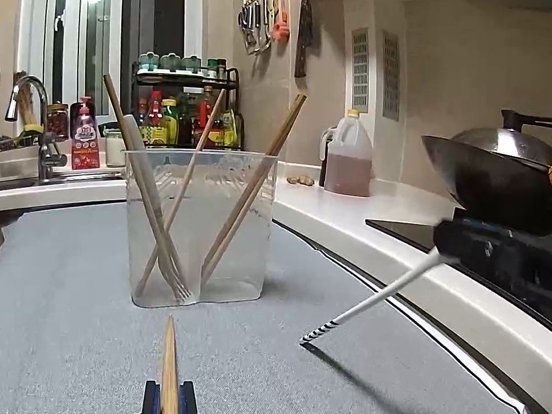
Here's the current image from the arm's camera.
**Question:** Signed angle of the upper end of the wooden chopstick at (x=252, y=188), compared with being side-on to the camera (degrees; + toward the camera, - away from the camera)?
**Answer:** -4

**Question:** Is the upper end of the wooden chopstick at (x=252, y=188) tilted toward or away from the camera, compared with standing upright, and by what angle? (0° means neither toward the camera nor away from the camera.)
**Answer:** away by 12 deg

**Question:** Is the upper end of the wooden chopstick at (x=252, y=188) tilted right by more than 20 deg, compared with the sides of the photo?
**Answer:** yes

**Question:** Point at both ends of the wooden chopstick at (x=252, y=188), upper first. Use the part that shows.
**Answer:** (x=304, y=95) and (x=198, y=282)

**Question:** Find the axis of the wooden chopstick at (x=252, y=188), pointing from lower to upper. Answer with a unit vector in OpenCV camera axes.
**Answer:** x=0.50, y=-0.86, z=0.06

